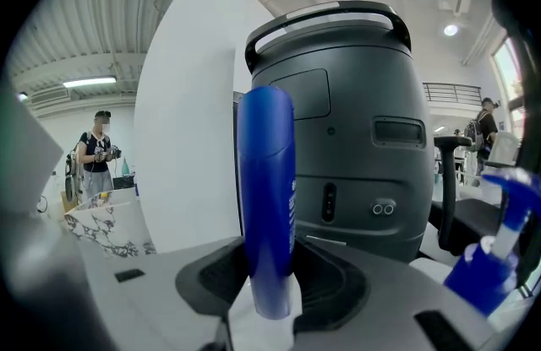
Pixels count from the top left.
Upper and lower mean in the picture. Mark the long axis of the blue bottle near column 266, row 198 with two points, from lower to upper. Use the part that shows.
column 274, row 319 and column 262, row 86

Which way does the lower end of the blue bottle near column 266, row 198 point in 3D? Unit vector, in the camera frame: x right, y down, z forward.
(0.04, 0.99, 0.14)

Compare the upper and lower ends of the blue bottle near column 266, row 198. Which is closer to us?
The upper end

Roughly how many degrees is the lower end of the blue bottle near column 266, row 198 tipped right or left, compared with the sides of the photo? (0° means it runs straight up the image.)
3 degrees right

